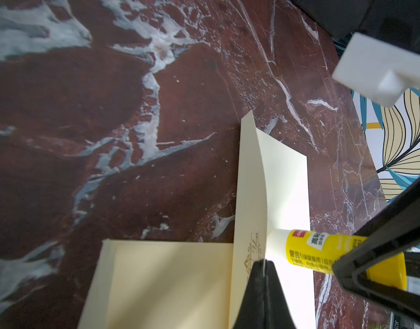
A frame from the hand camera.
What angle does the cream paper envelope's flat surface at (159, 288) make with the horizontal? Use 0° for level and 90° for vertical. 0 degrees
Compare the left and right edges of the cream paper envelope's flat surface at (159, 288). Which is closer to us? Left
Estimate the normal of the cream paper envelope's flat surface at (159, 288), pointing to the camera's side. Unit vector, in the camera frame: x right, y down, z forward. [0.48, -0.24, -0.84]
